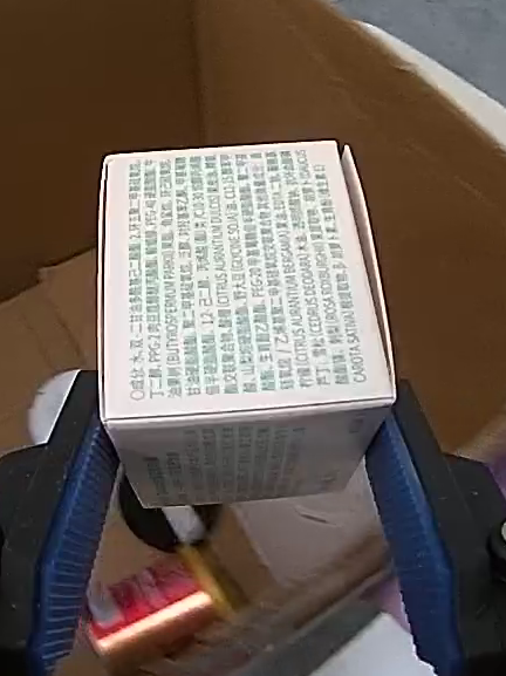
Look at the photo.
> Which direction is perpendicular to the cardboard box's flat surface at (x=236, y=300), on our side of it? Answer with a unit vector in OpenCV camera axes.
(0.06, -0.45, -0.89)
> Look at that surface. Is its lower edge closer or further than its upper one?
Closer
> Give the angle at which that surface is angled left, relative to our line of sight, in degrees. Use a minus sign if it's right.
-2
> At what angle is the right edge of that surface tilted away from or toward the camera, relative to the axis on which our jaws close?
2° away from the camera
